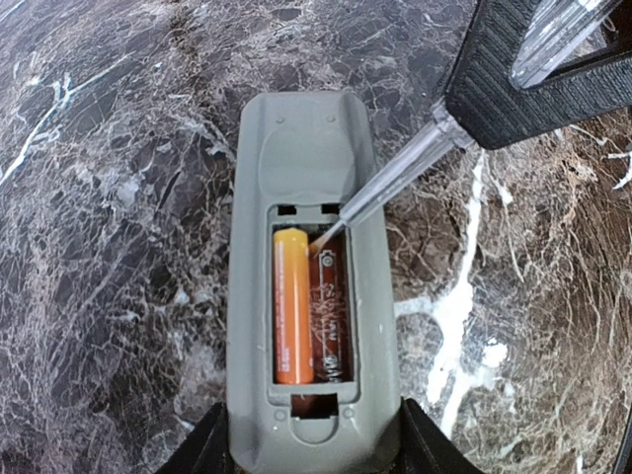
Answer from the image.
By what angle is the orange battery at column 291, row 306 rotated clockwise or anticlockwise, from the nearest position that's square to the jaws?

anticlockwise by 3 deg

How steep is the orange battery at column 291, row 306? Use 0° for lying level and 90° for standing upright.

3 deg

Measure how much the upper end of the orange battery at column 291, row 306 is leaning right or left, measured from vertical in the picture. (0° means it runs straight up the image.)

left by 2 deg

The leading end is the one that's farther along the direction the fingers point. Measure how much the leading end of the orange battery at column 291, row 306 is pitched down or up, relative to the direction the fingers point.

up by 48 deg

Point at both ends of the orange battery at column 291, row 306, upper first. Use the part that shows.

column 288, row 228 and column 295, row 383

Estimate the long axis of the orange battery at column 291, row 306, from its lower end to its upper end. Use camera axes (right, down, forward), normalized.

x=-0.05, y=-0.95, z=0.31

